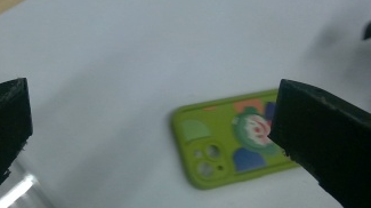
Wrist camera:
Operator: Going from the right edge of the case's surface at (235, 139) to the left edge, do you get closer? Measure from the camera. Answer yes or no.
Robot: Yes
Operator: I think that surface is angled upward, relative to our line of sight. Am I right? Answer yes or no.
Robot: Yes
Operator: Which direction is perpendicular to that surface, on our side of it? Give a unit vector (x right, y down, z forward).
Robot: x=0.24, y=-0.43, z=-0.87
